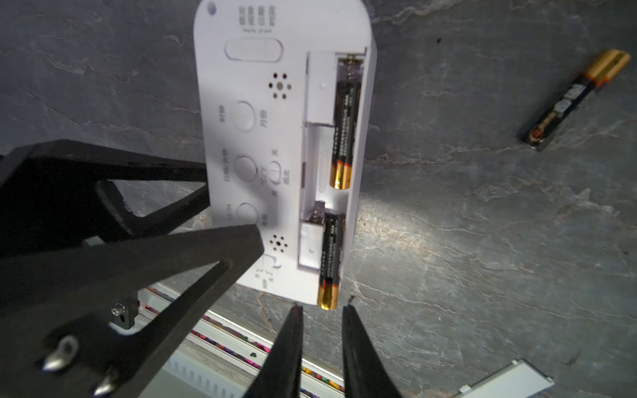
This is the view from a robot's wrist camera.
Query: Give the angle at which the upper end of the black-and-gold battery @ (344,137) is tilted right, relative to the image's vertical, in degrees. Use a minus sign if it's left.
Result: 5
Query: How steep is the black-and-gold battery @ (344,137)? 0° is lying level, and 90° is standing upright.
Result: 2 degrees
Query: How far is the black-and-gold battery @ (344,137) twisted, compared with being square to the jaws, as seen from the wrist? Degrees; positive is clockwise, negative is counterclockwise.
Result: 3
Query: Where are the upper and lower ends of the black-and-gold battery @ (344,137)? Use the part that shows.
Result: (349,79) and (339,189)
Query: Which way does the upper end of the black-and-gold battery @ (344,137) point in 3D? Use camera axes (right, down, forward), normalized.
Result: [0.06, -0.94, -0.33]
